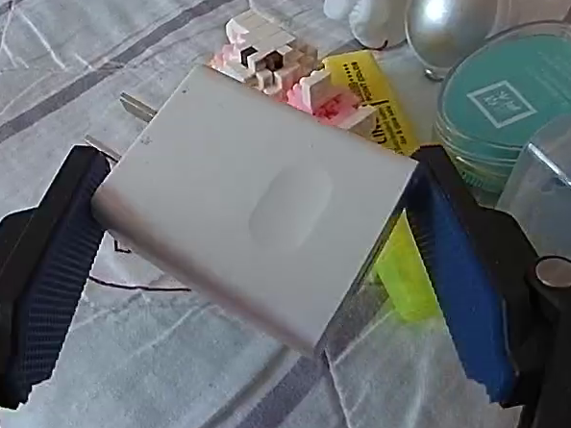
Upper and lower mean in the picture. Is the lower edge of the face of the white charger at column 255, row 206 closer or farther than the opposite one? Closer
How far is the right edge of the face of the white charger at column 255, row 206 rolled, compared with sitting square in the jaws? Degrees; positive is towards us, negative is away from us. 6
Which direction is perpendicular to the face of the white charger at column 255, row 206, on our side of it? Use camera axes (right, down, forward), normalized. (-0.04, -0.30, -0.95)
